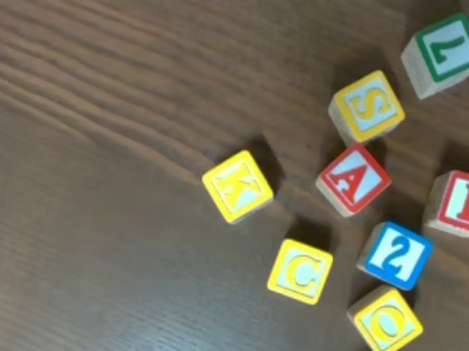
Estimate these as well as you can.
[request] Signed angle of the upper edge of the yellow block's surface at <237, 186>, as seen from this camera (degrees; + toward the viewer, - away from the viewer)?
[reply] -7
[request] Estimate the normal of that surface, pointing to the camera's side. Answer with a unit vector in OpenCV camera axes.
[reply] x=-0.08, y=-0.14, z=-0.99
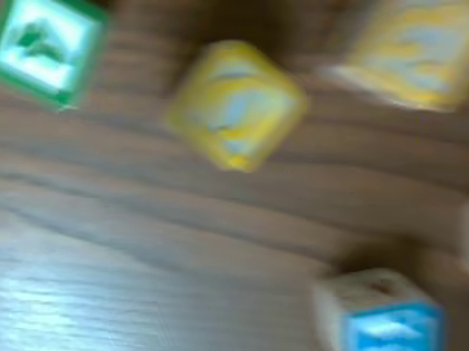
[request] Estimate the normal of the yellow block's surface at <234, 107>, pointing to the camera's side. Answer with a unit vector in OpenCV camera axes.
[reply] x=0.17, y=0.20, z=-0.96
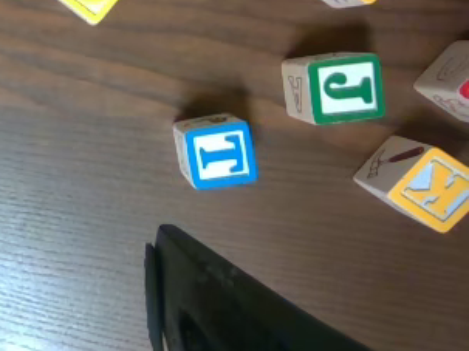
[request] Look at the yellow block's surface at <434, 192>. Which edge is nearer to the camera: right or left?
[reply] Left.
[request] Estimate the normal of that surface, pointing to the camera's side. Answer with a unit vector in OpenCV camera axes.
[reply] x=0.29, y=0.25, z=-0.92
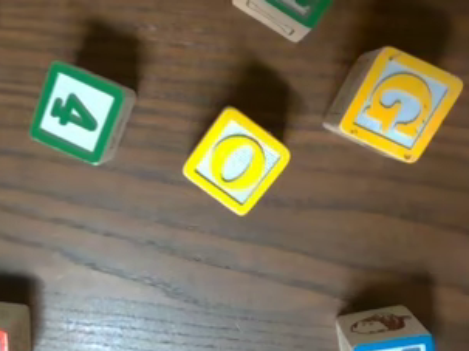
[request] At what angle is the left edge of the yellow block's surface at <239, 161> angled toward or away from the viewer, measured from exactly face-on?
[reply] Toward by 5°.
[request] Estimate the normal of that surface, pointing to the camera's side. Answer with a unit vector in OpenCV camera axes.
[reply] x=0.07, y=0.11, z=-0.99
